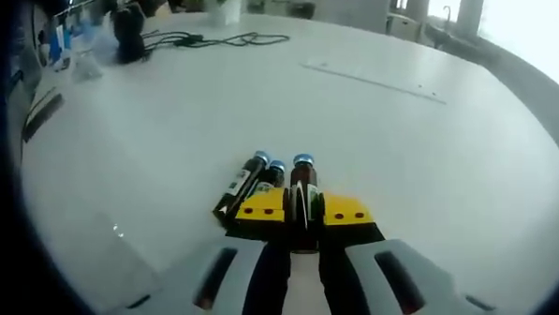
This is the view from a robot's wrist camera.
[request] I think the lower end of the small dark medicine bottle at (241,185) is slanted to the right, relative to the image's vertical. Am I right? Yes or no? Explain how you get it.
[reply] Ends: lower (217,218); upper (265,152)
Result: No
